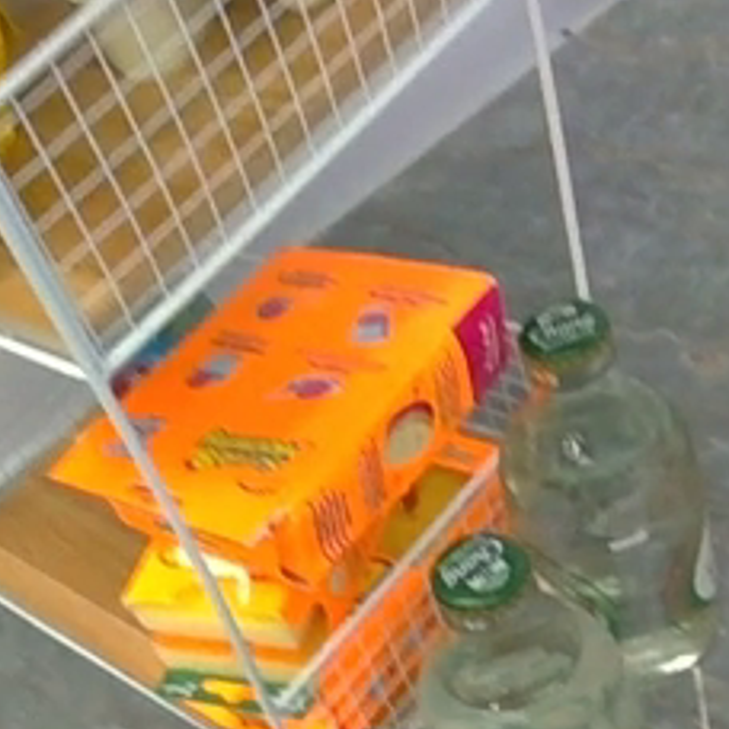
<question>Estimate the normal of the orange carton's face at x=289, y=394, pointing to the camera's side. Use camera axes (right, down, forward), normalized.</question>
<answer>(-0.22, -0.78, -0.58)</answer>
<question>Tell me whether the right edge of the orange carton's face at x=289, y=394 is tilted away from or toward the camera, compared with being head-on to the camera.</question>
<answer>toward the camera</answer>
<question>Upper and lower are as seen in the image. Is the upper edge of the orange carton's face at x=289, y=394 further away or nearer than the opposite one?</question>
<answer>further away</answer>
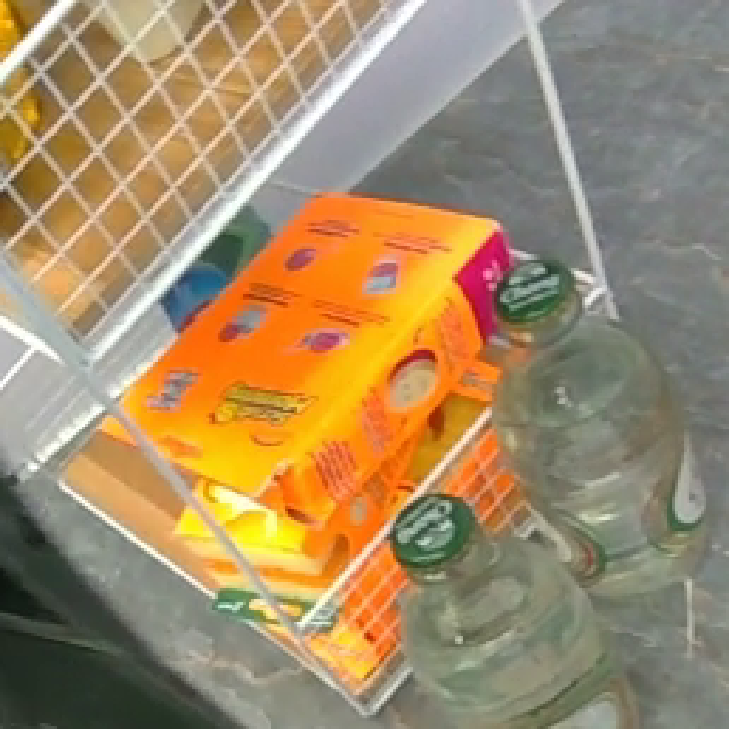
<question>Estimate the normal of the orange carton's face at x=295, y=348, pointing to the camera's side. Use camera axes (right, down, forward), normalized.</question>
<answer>(-0.33, -0.70, -0.63)</answer>
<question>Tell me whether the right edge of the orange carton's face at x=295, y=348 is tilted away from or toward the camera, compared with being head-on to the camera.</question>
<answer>toward the camera</answer>
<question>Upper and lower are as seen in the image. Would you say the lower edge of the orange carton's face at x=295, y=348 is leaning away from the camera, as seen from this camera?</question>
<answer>nope</answer>
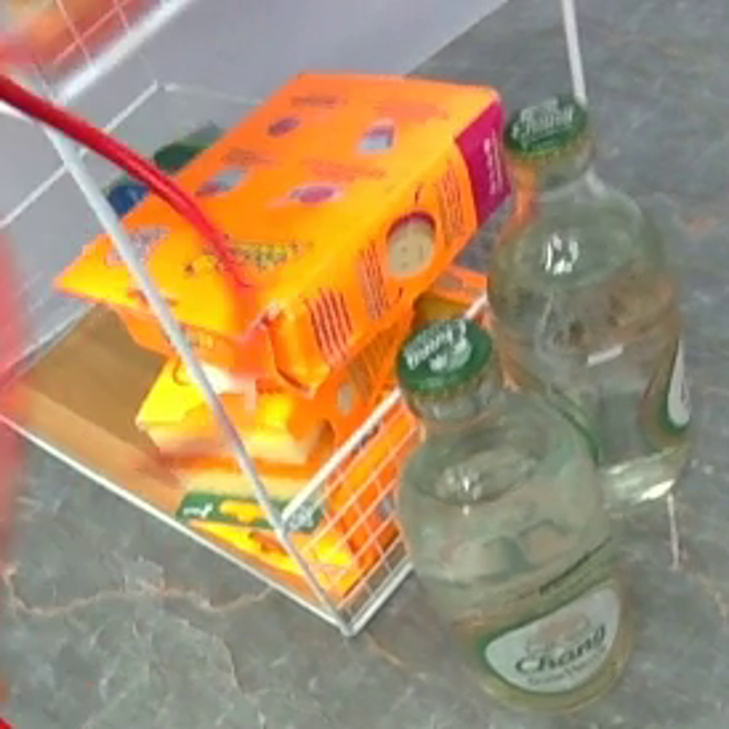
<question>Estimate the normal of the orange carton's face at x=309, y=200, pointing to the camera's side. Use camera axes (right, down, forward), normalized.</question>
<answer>(-0.24, -0.75, -0.61)</answer>
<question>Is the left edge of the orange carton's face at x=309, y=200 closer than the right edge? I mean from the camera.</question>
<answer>nope</answer>
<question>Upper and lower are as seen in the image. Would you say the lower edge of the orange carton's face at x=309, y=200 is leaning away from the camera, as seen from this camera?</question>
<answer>nope</answer>
